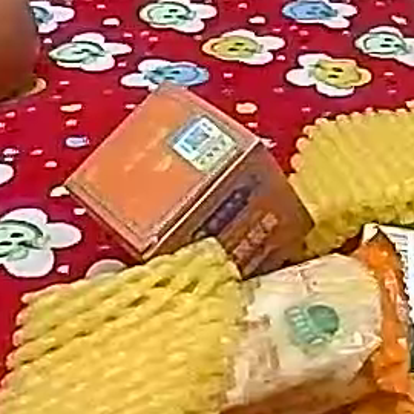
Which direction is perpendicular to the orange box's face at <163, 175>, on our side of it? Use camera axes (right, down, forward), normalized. (-0.37, -0.51, -0.78)
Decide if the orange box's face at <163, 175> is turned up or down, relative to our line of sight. up
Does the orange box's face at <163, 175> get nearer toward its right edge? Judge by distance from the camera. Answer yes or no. yes
